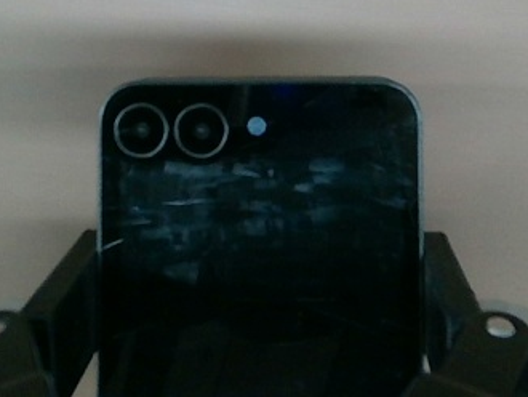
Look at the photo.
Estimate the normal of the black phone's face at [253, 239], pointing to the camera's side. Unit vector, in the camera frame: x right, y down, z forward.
[-0.04, 0.21, -0.98]
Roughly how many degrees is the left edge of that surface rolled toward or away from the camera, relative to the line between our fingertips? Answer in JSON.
{"direction": "toward", "degrees": 2}
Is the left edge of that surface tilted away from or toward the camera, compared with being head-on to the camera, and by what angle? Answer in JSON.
{"direction": "away", "degrees": 3}
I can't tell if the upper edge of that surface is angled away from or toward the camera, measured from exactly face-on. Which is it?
toward
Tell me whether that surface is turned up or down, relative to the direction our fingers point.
up
